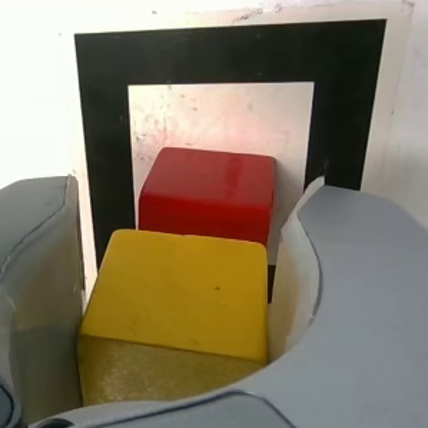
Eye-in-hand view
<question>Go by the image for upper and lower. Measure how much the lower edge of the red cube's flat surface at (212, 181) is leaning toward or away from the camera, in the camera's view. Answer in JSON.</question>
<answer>{"direction": "toward", "degrees": 64}</answer>
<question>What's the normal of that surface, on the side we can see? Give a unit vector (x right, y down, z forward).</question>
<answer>x=0.11, y=-0.87, z=-0.48</answer>
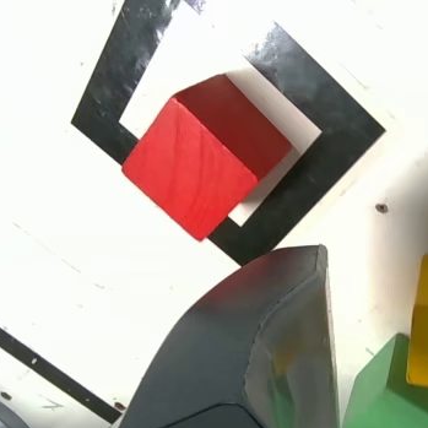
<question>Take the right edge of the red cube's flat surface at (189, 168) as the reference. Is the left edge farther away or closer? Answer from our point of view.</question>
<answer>Farther away.</answer>
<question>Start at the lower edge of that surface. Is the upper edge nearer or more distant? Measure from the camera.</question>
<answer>Nearer.</answer>
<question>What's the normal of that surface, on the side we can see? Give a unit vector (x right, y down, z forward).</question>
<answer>x=-0.40, y=0.40, z=-0.82</answer>
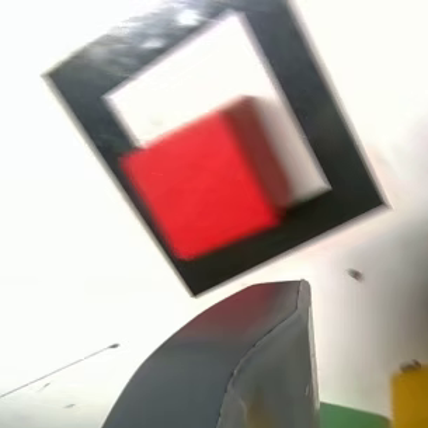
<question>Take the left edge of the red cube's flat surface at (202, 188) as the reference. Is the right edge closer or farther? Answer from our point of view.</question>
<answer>Closer.</answer>
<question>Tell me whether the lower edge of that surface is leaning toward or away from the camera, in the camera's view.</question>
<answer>Away.</answer>
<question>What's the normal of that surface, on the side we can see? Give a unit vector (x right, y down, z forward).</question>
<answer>x=-0.24, y=0.31, z=-0.92</answer>
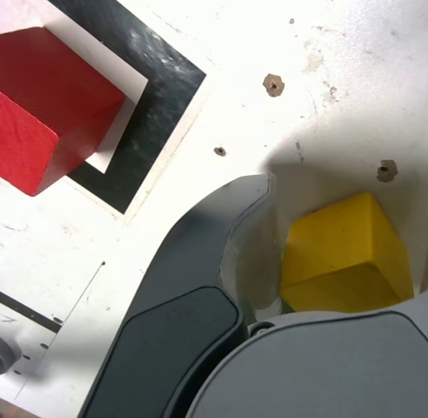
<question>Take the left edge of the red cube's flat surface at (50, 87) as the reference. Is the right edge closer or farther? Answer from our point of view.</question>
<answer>Farther.</answer>
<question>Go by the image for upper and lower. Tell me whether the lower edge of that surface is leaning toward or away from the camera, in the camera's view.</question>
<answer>Toward.</answer>
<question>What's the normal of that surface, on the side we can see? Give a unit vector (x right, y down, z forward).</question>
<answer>x=0.54, y=-0.50, z=-0.67</answer>
